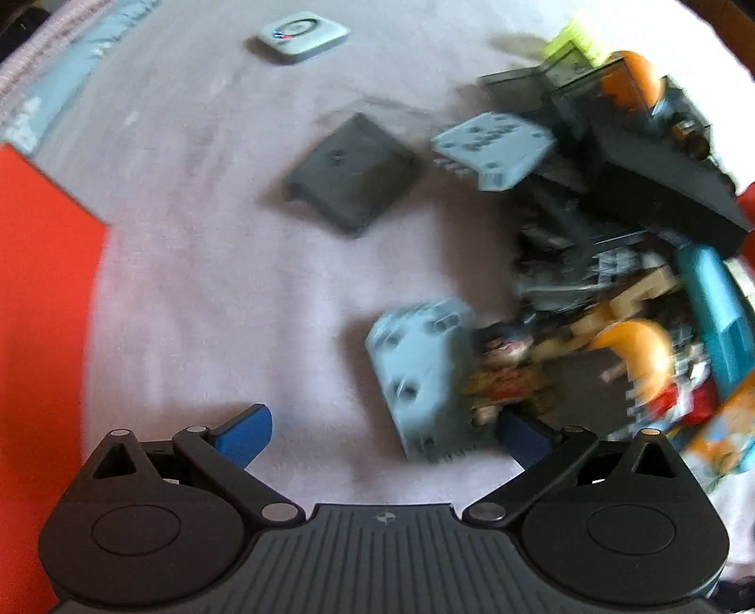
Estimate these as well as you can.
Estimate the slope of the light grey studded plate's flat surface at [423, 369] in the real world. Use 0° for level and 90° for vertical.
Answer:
6°.
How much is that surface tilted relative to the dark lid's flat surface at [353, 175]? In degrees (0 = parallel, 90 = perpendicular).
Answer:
15°.
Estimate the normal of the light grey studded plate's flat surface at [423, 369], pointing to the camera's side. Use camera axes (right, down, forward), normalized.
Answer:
x=0.01, y=-0.29, z=-0.96
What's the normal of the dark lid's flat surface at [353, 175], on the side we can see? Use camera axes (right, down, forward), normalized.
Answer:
x=0.16, y=-0.09, z=-0.98
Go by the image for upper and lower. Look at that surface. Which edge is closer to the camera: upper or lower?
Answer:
Lower.
